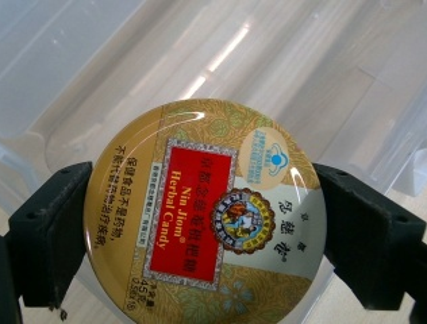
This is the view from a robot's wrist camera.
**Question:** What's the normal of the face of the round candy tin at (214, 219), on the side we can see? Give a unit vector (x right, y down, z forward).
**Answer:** x=0.11, y=-0.13, z=-0.99

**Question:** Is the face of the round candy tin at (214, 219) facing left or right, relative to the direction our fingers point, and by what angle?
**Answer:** left by 2 deg

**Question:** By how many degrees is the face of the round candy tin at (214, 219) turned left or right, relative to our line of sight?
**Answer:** right by 6 deg

